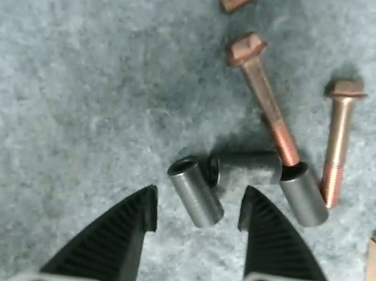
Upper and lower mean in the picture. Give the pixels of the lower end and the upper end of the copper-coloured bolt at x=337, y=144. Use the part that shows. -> x=328, y=208 and x=347, y=80
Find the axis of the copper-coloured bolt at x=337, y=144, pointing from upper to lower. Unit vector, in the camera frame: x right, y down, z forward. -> [0.01, 0.95, 0.30]
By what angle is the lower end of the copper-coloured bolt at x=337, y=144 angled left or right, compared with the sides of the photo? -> Left by 8°.
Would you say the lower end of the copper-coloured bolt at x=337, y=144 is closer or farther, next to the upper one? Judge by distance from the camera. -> Farther.
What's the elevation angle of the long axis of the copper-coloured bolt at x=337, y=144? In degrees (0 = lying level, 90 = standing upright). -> 3°.
